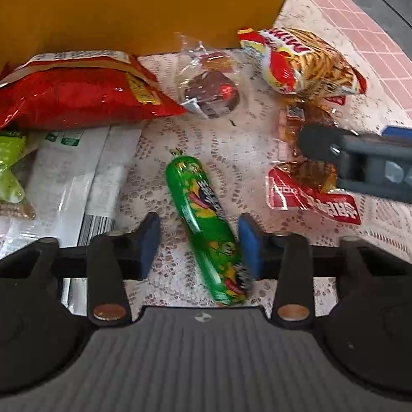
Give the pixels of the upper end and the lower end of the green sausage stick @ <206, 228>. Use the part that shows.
<178, 152> and <236, 304>

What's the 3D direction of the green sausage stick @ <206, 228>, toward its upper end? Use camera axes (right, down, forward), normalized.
(-0.34, -0.89, 0.29)

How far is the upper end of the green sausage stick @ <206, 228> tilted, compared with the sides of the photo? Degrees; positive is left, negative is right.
21

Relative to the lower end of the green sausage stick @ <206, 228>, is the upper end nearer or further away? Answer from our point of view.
Further away

